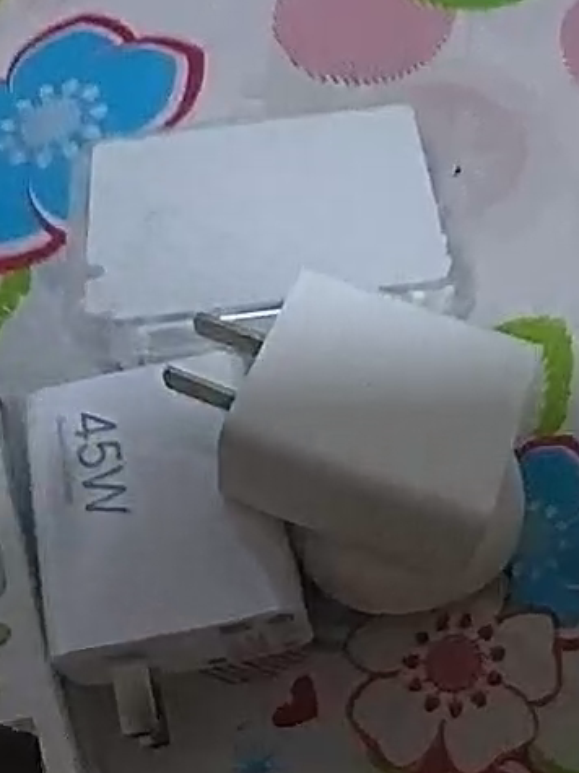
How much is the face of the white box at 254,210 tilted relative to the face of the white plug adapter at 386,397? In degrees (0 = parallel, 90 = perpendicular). 6°
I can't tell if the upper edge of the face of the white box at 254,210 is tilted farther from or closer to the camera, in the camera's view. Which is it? farther
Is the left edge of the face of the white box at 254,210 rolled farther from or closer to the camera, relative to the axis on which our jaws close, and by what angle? 5° farther
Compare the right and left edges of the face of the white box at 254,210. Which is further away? left
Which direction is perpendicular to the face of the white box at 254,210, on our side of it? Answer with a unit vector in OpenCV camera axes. [-0.09, -0.46, -0.89]
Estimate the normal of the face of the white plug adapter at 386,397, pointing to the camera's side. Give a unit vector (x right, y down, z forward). [0.02, -0.43, -0.90]
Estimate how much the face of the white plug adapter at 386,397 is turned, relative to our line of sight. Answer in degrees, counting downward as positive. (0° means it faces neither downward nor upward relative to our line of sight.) -25
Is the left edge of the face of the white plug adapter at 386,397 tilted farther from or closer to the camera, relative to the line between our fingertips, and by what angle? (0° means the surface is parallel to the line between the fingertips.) 1° closer
